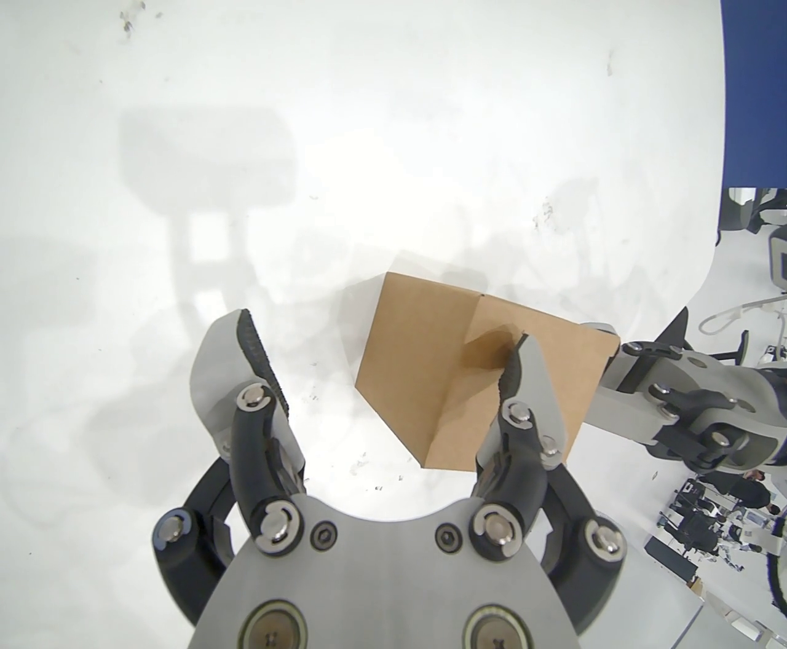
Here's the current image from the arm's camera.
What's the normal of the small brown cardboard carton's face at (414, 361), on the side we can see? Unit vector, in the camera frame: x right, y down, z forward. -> x=-0.81, y=-0.13, z=-0.57
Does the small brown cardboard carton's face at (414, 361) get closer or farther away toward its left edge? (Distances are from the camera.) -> Farther away.
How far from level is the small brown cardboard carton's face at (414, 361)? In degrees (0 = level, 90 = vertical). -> 88°.
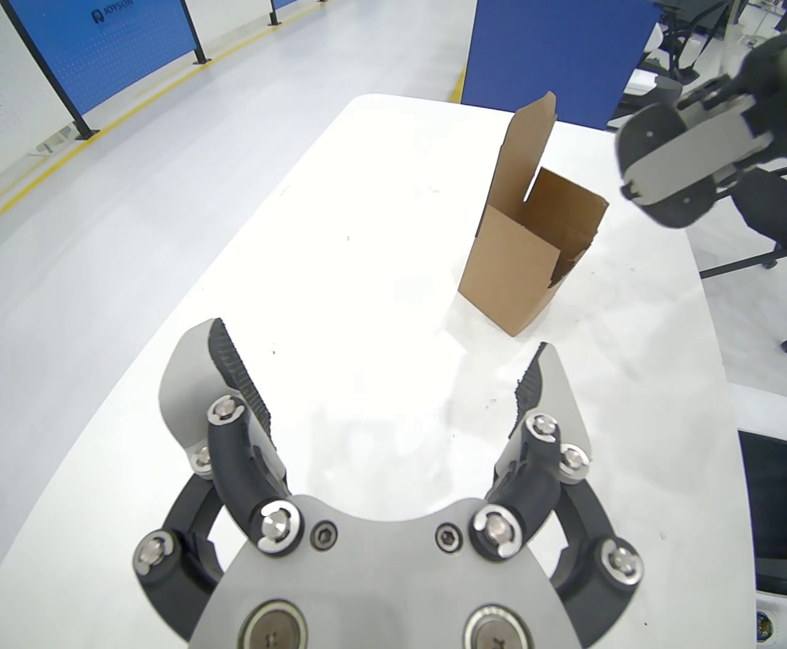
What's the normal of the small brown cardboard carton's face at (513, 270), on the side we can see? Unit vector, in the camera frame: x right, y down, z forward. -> x=-0.76, y=0.53, z=-0.39
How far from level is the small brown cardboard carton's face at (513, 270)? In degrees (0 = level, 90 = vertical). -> 88°.
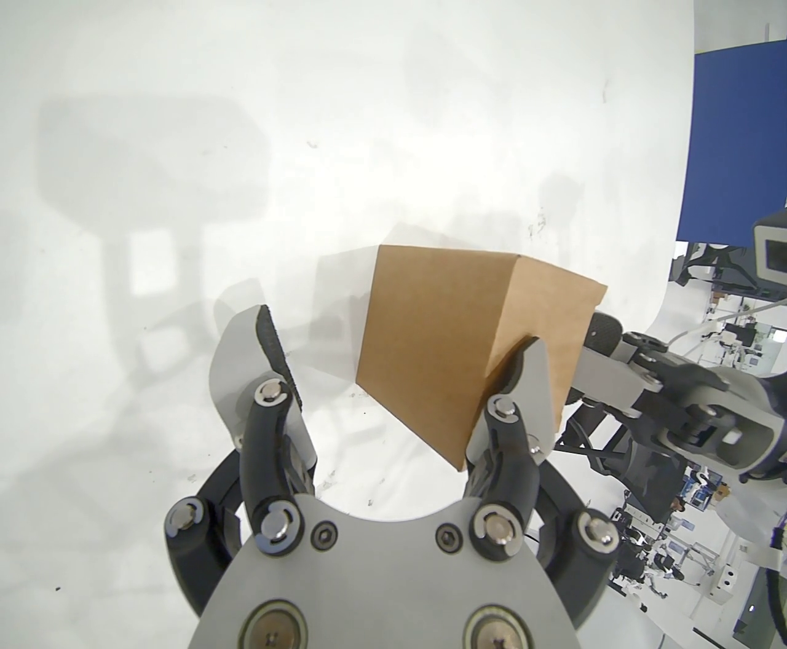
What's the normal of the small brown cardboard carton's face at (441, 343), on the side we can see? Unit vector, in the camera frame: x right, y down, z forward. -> x=-0.75, y=-0.01, z=-0.67
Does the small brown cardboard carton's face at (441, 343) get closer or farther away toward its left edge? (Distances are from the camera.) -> Farther away.
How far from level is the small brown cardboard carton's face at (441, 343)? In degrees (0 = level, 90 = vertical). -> 86°.
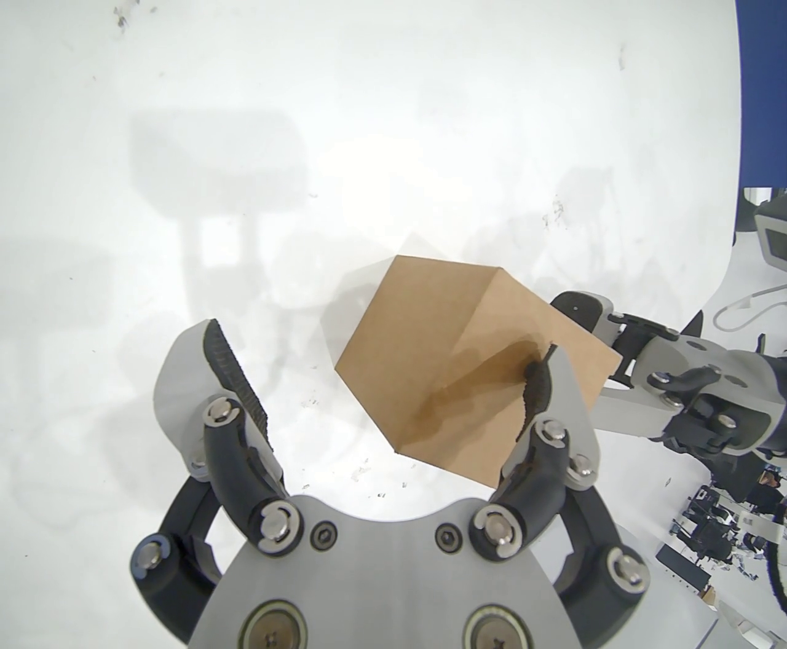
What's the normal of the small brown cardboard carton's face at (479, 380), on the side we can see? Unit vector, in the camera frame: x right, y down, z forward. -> x=0.33, y=0.20, z=-0.92
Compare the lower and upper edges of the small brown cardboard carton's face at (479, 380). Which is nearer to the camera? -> Upper.
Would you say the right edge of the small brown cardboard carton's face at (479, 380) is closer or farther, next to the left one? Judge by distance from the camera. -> Farther.
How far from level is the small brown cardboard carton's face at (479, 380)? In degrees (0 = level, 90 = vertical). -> 9°.
